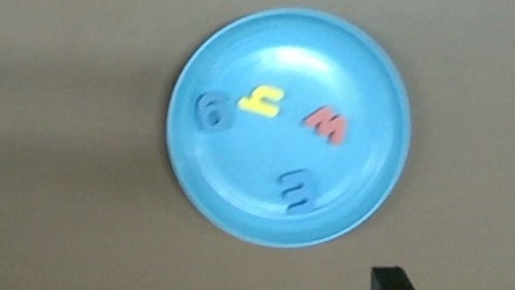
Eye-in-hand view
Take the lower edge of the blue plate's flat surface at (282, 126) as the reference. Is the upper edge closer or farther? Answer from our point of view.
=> Closer.
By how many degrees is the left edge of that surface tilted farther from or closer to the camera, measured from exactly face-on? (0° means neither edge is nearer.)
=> 4° closer to the camera.
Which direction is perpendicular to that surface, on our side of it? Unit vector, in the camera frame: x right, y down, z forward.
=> [0.03, 0.21, -0.98]
